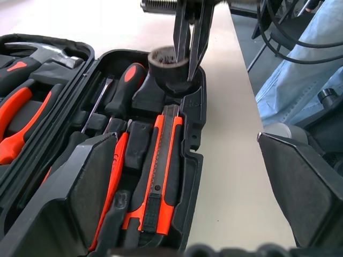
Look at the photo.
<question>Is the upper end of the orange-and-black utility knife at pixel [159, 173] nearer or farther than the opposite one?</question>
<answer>Farther</answer>
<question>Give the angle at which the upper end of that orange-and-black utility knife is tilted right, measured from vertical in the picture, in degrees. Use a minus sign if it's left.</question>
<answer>12</answer>
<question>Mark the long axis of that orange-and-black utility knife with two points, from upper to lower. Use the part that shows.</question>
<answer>[174, 104] and [142, 251]</answer>
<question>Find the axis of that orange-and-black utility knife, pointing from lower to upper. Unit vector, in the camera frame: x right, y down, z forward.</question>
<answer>(0.17, -0.79, 0.59)</answer>
